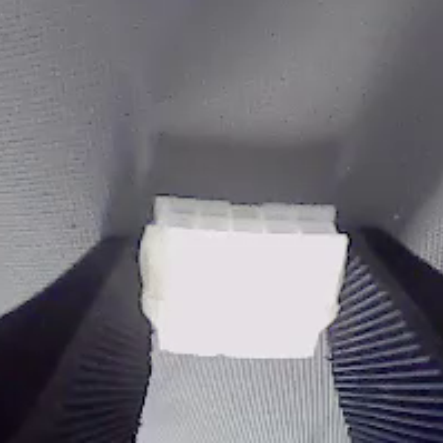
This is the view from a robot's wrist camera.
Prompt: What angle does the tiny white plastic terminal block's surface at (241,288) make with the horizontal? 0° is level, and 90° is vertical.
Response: 2°

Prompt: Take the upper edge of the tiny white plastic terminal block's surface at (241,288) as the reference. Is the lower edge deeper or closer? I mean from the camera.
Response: deeper

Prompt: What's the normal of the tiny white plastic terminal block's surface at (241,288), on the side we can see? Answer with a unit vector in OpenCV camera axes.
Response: [-0.03, 0.48, -0.88]

